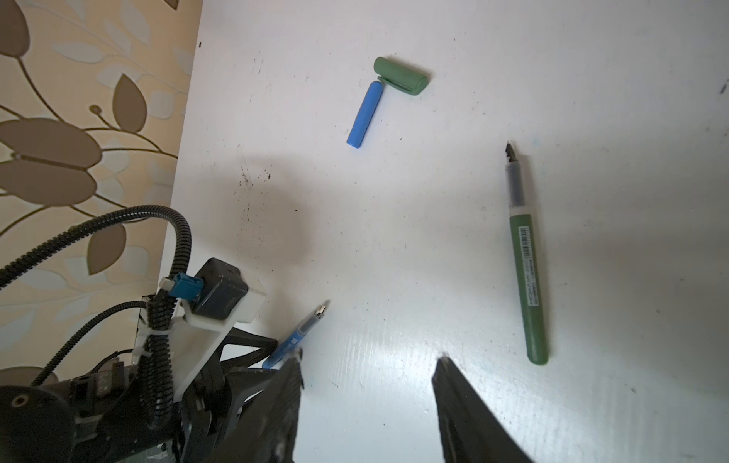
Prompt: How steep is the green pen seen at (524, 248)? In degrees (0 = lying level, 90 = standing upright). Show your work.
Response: Ends: lower (539, 365); upper (509, 142)
Axis, upper to lower (right, down, forward): (0.03, 0.99, -0.17)
Up: (-0.61, -0.09, -0.78)
Result: 1 degree

